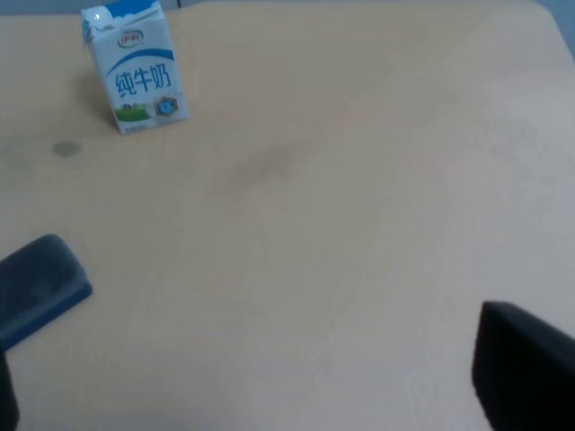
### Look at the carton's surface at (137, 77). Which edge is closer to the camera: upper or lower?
The upper edge.

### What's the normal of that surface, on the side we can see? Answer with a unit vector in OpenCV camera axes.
[0.31, 0.72, -0.63]

